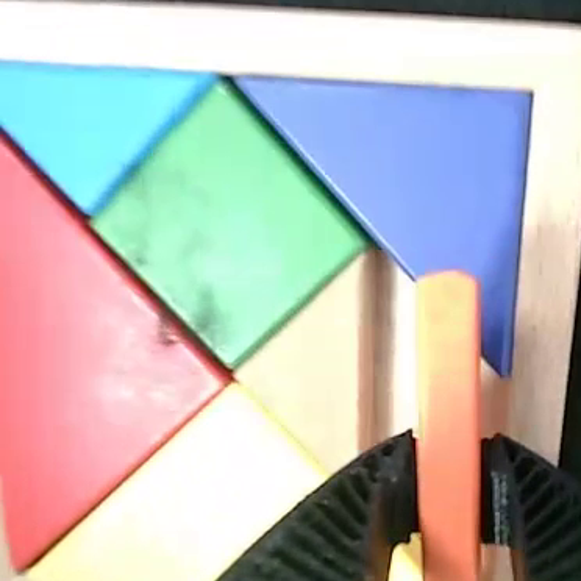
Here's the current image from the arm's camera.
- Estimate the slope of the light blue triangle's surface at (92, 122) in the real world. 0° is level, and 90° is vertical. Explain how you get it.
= Normal (right, down, forward): x=-0.37, y=0.17, z=-0.91
Up: x=-0.33, y=0.20, z=-0.92
Result: 3°
